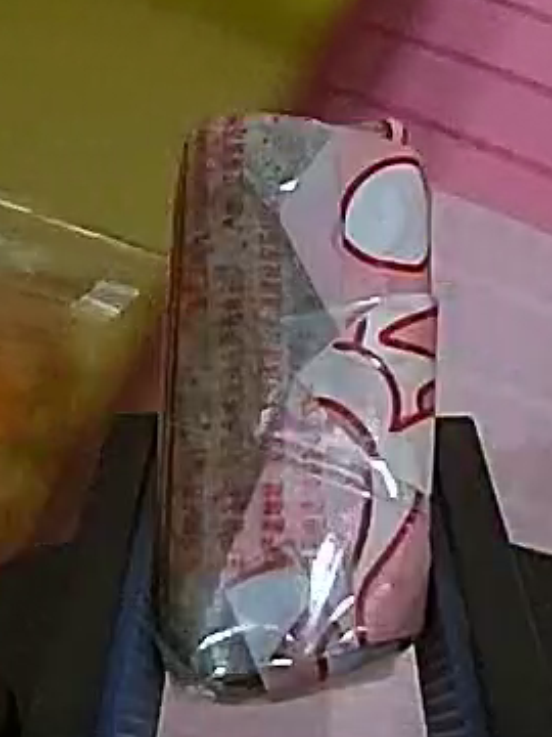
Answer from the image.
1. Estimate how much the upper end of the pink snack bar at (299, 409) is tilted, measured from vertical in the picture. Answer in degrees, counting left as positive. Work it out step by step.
Ends: upper (309, 116); lower (288, 701)
Result: -2
